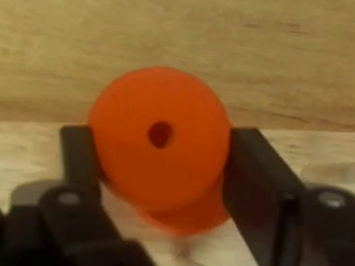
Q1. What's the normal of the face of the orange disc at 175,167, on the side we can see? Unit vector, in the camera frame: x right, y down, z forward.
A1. (0.12, -0.10, -0.99)

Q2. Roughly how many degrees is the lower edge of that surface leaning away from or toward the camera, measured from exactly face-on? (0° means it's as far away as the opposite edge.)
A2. toward the camera by 3°

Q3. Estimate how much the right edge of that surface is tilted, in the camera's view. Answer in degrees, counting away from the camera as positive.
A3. 7

